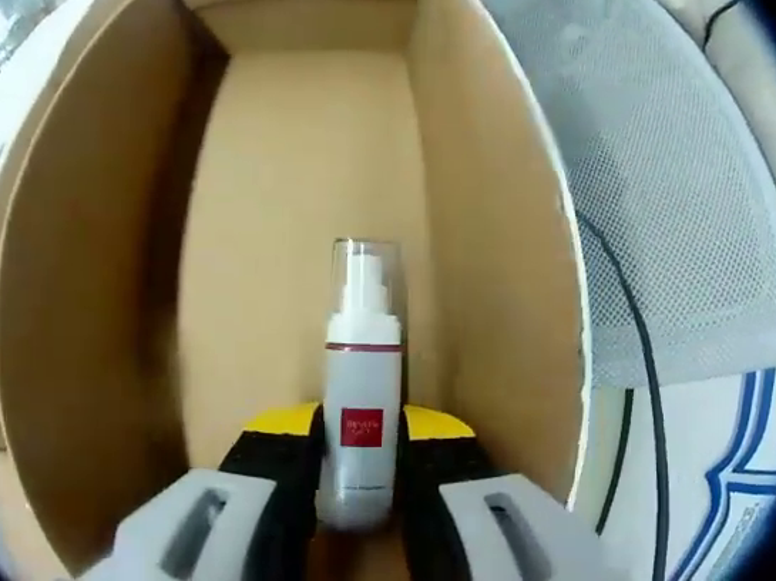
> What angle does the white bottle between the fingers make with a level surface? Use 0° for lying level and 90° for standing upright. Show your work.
Ends: lower [354, 530]; upper [364, 240]
Axis, upper to lower (right, down, forward): [0.00, 0.94, -0.33]
Up: [0.19, -0.14, -0.97]
Result: 11°
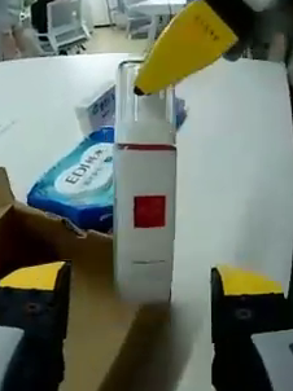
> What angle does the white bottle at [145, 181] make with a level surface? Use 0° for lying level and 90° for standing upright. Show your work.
Ends: upper [149, 60]; lower [140, 302]
Axis, lower to upper (right, down, forward): [0.04, -0.99, -0.14]
Up: [-0.11, -0.68, -0.72]
Result: 51°
